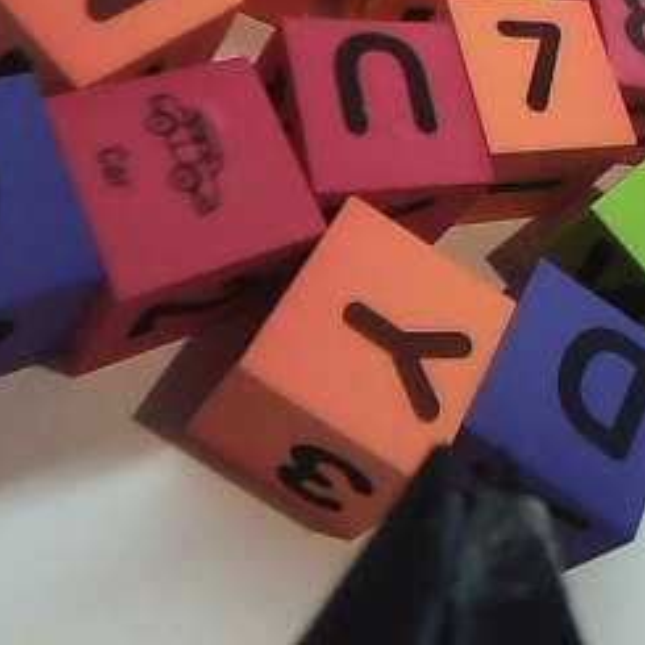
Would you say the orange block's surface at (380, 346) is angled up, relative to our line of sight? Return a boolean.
True
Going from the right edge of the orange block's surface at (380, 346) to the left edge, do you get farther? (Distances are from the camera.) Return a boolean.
False
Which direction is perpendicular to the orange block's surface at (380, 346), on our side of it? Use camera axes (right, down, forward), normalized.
(0.31, -0.34, -0.89)
